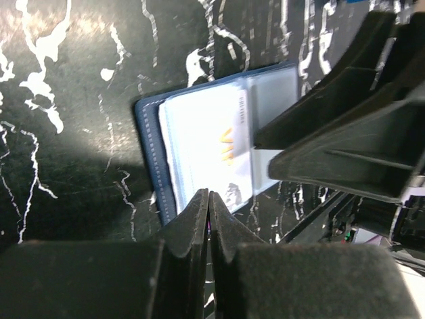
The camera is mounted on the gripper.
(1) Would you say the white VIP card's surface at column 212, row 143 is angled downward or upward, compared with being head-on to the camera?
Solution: down
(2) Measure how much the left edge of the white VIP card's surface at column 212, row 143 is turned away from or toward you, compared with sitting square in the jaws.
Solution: 40 degrees toward
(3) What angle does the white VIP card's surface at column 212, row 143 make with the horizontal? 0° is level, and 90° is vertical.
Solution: 3 degrees
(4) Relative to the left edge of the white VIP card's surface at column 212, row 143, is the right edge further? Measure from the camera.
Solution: yes
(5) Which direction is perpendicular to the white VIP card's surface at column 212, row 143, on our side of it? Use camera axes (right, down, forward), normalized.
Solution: x=0.64, y=0.21, z=-0.74
